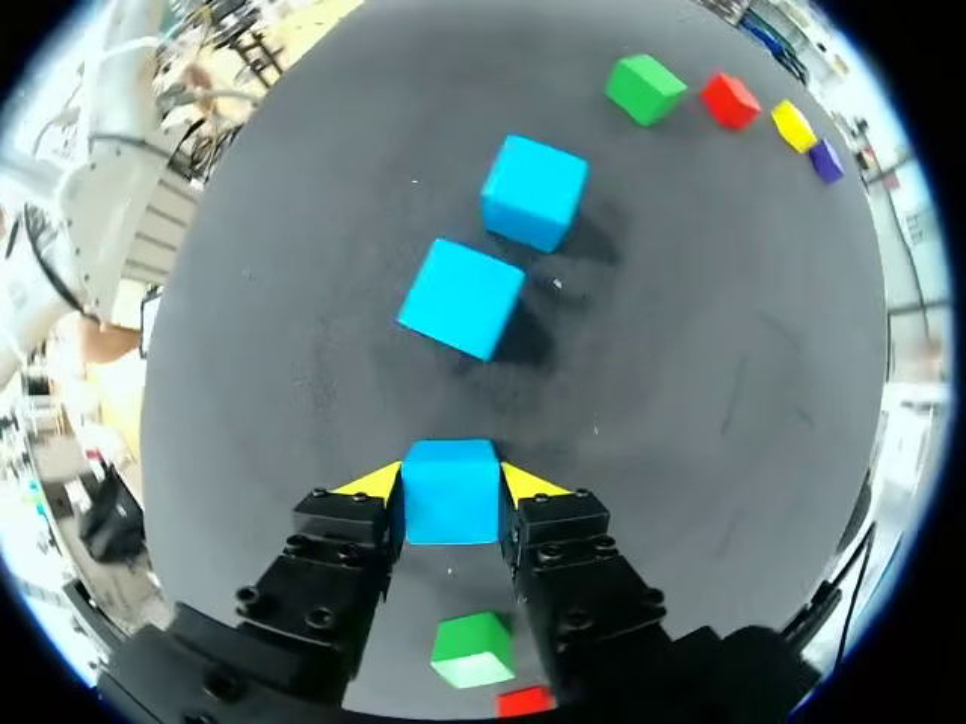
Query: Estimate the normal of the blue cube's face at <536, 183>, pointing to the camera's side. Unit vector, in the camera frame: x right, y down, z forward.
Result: [-0.02, 0.02, -1.00]
